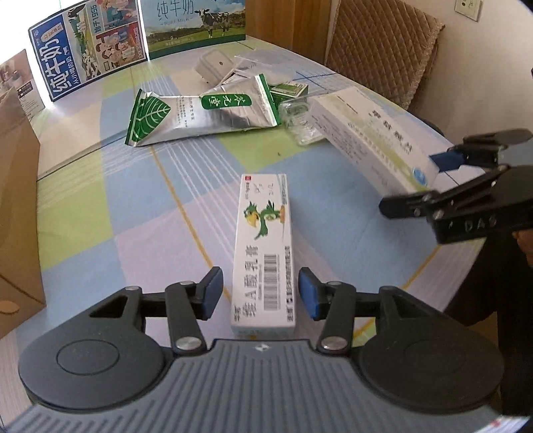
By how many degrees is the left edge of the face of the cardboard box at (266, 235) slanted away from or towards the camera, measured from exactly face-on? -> Towards by 2 degrees.
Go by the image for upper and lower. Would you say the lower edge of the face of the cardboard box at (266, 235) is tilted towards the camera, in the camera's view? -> Yes.
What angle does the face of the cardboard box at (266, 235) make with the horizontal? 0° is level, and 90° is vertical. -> 1 degree.
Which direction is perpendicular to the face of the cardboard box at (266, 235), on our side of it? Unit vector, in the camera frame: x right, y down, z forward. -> [0.02, -0.61, -0.79]
